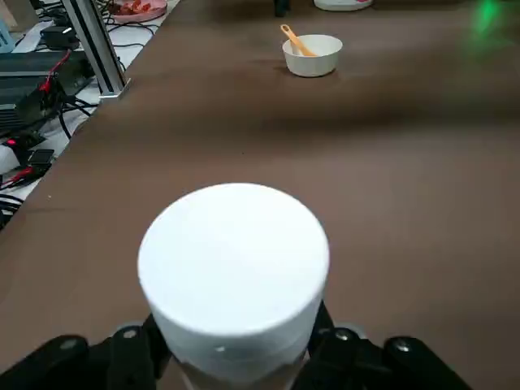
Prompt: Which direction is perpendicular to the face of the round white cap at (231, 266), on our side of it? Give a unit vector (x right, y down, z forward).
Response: [0.01, -0.69, -0.72]

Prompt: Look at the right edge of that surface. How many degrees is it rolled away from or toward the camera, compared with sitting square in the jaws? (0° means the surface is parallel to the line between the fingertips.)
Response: 2° away

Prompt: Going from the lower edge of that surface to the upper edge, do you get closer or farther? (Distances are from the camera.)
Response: farther

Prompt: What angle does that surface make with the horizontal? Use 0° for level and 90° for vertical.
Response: 5°

